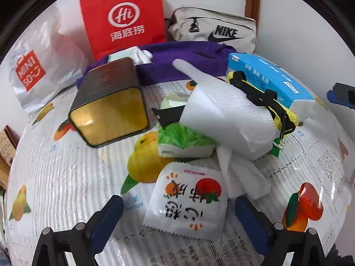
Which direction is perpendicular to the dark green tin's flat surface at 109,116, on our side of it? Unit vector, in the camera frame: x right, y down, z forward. [0.32, 0.70, -0.63]
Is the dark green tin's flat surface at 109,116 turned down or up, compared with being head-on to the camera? Down
